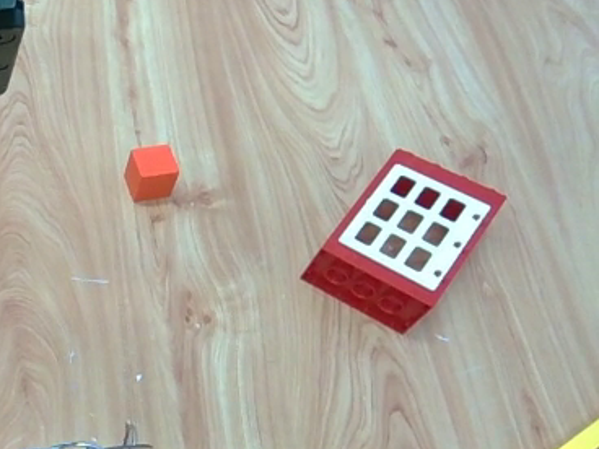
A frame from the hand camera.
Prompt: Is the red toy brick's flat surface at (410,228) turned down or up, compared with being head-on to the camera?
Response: Up.

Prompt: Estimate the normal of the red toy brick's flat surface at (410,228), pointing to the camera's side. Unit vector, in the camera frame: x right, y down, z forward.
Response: x=0.33, y=-0.60, z=-0.73

